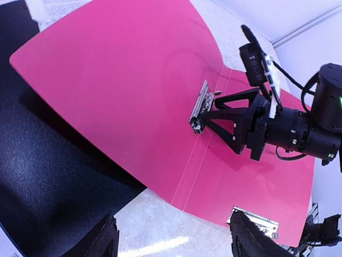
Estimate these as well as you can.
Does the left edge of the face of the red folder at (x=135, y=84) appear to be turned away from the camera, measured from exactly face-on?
no
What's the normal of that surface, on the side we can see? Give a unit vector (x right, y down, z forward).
(0.77, -0.04, -0.64)
